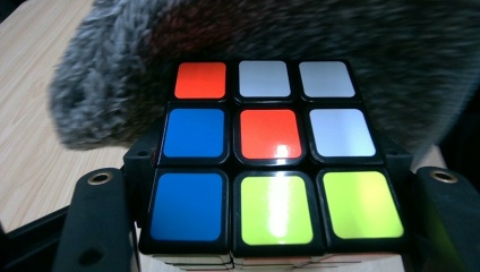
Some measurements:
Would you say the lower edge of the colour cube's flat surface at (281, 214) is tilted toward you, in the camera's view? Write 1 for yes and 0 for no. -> 1
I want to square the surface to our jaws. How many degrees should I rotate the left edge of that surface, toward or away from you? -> turn it 1° toward me
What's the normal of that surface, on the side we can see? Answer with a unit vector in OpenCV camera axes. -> (-0.01, -0.52, -0.86)
